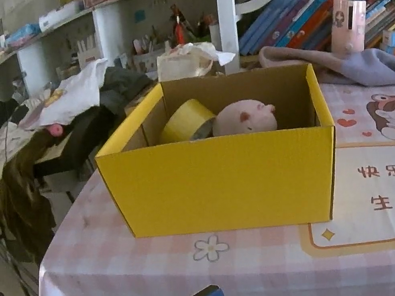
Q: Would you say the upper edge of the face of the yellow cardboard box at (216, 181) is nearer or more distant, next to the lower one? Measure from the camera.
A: Nearer.
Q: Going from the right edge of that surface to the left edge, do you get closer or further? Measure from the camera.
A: Further.
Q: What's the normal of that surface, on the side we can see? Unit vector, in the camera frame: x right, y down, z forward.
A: x=-0.19, y=0.52, z=-0.83
